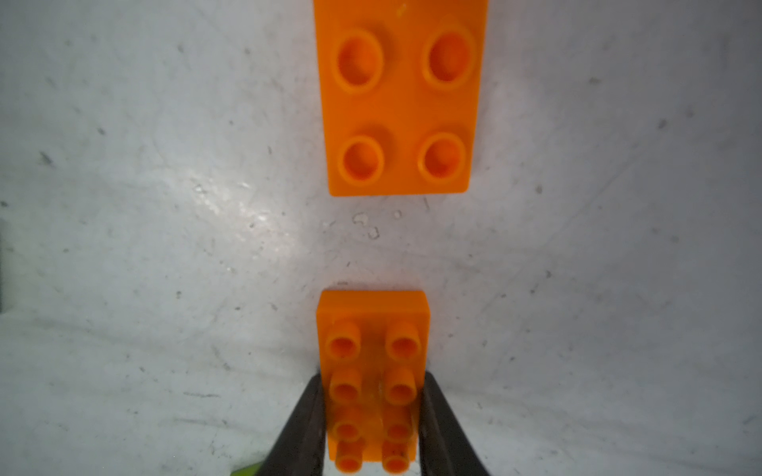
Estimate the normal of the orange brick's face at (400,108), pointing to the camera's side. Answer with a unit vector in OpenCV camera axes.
[-0.02, 0.34, -0.94]
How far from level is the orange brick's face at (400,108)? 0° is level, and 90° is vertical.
3°.
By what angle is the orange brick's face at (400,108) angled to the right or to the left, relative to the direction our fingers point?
2° to the left.
